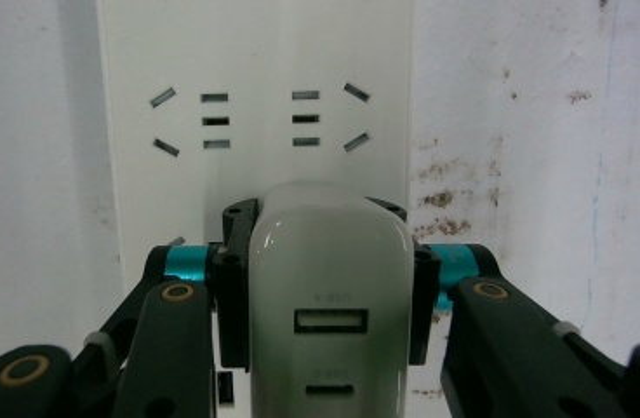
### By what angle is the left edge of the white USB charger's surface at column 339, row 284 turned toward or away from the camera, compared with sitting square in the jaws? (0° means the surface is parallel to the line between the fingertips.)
Away by 2 degrees.

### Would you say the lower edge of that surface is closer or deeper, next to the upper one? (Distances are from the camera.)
Deeper.

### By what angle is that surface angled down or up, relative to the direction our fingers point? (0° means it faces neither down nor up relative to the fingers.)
Up by 11 degrees.

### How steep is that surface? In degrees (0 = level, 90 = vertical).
4 degrees.

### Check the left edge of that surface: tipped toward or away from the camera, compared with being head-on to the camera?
Toward.

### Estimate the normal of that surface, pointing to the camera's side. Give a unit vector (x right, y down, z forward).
[0.10, 0.11, -0.99]

